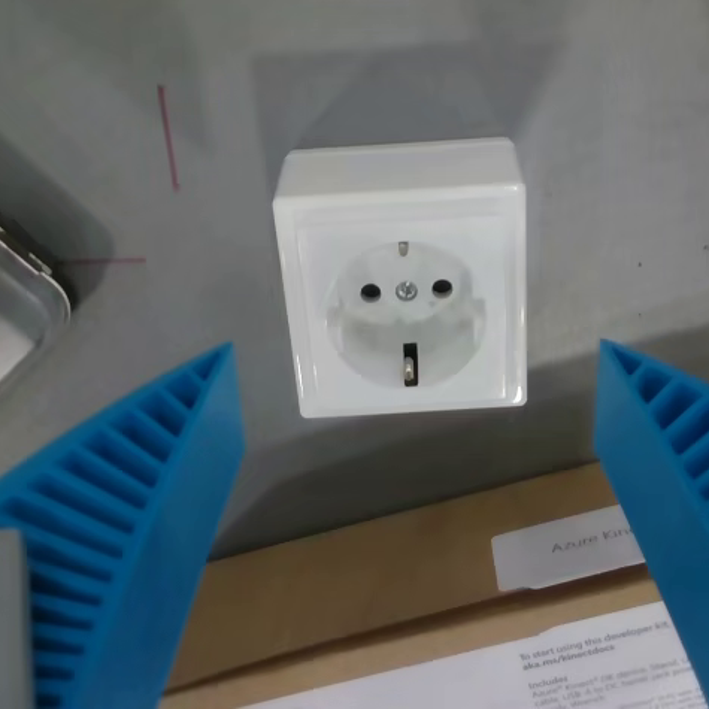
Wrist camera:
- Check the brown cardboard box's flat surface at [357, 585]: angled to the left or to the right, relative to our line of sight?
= Left
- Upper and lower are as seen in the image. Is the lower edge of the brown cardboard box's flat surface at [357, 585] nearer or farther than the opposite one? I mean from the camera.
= Nearer
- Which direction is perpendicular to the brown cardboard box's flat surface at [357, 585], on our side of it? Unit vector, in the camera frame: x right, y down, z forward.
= (-0.33, -0.88, -0.34)
